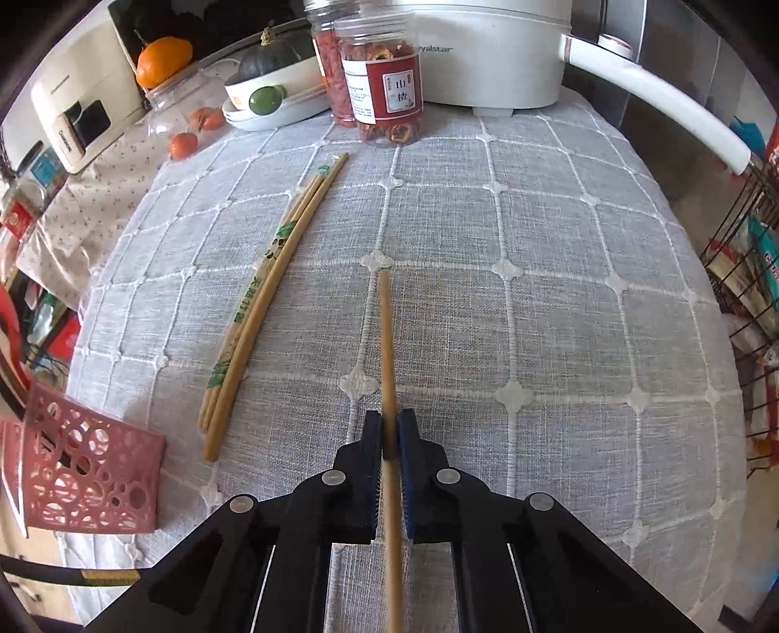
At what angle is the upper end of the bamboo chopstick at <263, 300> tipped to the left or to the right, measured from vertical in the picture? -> 24 degrees right
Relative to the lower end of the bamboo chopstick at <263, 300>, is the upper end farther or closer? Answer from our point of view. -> farther
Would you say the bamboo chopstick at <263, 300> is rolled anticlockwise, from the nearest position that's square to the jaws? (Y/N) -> N
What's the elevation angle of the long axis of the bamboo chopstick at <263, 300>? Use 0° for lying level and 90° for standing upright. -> 1 degree
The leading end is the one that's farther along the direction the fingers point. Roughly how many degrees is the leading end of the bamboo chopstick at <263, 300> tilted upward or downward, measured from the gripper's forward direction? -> 54 degrees up
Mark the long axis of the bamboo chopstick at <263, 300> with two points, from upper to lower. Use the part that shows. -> <345, 152> and <207, 460>
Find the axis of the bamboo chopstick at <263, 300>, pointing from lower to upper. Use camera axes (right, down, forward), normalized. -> [0.25, -0.87, 0.42]
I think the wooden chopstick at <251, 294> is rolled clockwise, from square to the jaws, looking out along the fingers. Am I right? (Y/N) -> Y
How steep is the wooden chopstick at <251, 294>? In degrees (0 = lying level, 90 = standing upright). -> 0 degrees
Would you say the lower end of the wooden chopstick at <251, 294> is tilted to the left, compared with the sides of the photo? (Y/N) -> Y
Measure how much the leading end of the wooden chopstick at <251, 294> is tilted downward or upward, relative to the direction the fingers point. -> 55 degrees up
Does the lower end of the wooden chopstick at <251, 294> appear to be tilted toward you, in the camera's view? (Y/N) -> Y
